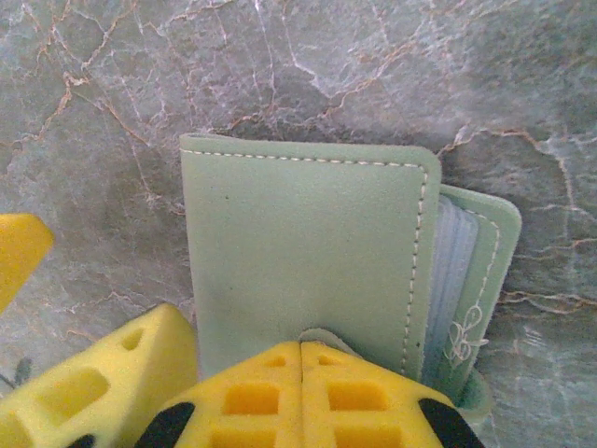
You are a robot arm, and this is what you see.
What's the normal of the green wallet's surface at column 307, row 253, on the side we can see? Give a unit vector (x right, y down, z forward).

x=-0.42, y=0.29, z=-0.86

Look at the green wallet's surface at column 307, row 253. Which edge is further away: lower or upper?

Lower

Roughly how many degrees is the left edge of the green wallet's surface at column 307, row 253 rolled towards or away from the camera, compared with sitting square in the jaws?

Away by 24°

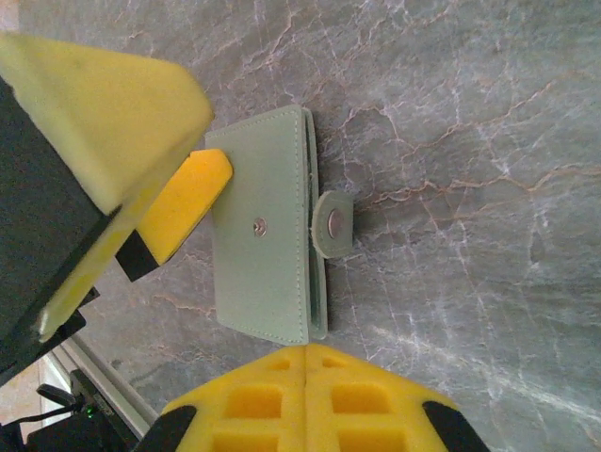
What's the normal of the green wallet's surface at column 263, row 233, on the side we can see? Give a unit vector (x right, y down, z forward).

x=-0.69, y=0.03, z=-0.72

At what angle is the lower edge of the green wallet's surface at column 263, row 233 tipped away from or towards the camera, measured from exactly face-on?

Away by 3°

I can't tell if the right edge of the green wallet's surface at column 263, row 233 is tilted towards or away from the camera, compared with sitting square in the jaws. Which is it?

Towards

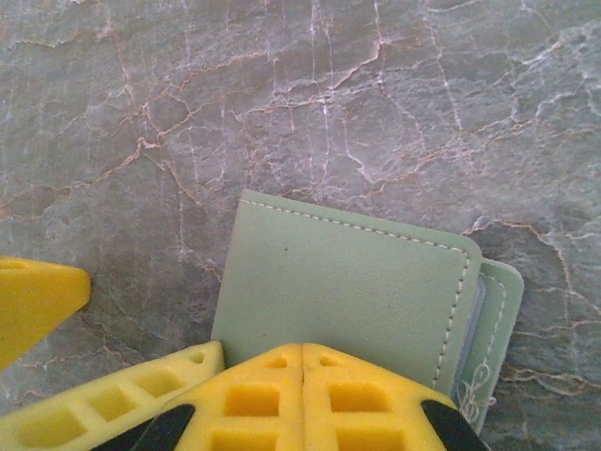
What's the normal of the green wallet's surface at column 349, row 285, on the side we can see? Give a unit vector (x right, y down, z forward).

x=-0.46, y=0.02, z=-0.89

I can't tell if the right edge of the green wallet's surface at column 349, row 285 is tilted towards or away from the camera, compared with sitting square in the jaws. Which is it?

Towards

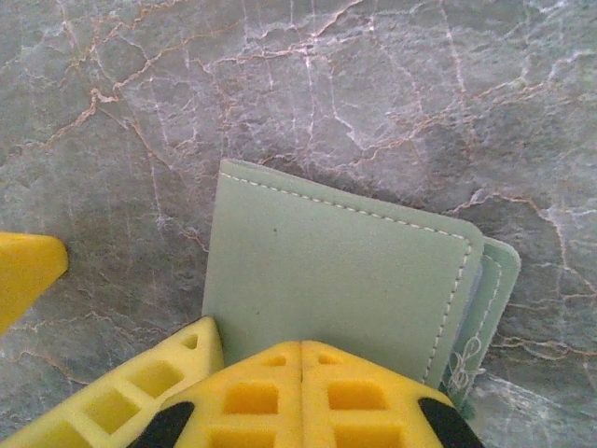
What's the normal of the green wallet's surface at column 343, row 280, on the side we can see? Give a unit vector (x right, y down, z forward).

x=-0.44, y=0.19, z=-0.88

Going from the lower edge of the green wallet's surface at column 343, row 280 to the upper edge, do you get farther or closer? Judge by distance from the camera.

Closer

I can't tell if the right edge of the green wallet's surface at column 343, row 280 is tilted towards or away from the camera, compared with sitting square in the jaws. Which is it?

Towards

